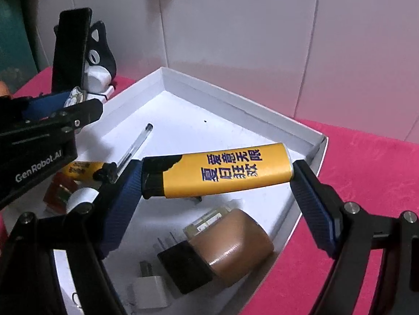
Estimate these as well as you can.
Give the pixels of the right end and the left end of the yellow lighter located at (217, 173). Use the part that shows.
(291, 160) and (142, 181)

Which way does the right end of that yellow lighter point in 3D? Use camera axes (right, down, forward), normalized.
[0.99, -0.13, 0.05]

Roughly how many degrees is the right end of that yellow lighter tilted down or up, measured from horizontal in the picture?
Up by 8°

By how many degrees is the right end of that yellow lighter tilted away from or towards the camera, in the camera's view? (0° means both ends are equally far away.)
Away by 5°

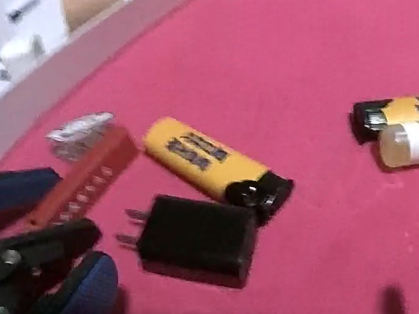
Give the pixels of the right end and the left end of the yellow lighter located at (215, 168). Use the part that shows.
(283, 206) and (148, 129)

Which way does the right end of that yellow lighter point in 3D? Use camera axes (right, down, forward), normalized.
[0.73, 0.40, -0.55]

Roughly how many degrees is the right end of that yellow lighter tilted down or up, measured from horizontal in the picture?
Down by 30°

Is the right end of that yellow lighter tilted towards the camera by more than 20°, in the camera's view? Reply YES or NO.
YES

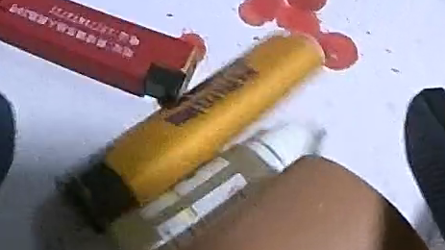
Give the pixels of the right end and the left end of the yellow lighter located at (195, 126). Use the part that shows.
(311, 36) and (77, 210)

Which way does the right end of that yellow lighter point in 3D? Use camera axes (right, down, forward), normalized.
[0.72, -0.57, 0.39]

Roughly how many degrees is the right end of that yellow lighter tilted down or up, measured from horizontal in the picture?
Up by 37°

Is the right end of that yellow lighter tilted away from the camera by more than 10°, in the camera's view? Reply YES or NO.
YES

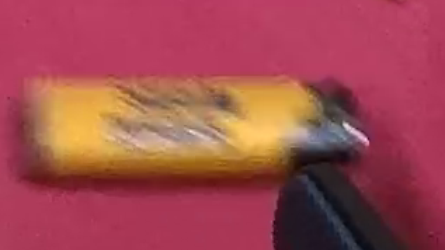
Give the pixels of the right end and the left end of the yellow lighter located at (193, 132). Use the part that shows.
(365, 125) and (19, 134)

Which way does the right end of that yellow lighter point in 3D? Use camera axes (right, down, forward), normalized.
[0.94, -0.01, 0.34]

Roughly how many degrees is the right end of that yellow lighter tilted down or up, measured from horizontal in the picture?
Up by 1°

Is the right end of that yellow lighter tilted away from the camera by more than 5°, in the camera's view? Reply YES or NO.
YES

